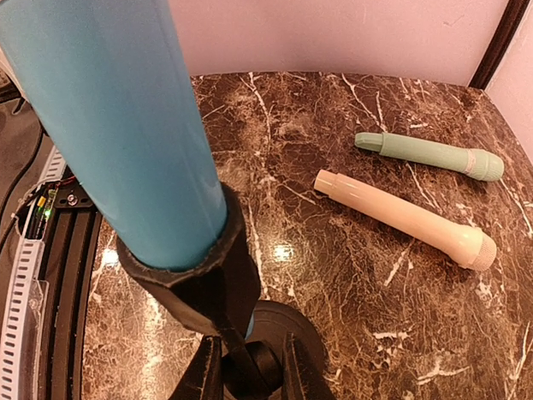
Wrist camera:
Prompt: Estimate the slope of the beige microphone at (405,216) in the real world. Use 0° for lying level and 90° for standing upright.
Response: 4°.

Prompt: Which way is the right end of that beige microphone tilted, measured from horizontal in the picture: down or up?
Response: Down.

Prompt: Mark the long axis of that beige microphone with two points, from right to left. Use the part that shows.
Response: (493,260) and (316,176)

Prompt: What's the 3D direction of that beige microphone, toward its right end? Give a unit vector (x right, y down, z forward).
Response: x=0.87, y=0.40, z=-0.30

